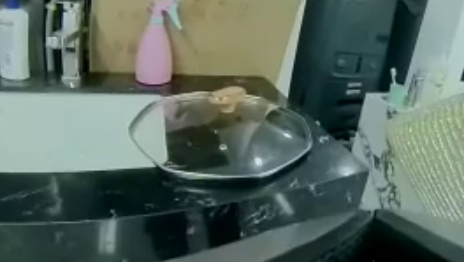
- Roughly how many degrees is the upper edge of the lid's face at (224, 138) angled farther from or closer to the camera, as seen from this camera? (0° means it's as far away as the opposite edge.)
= Farther from the camera by 61°
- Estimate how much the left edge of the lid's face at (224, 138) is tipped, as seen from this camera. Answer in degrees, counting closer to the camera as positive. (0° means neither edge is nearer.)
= 3
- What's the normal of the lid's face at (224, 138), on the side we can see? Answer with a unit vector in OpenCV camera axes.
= x=0.04, y=-0.88, z=-0.46
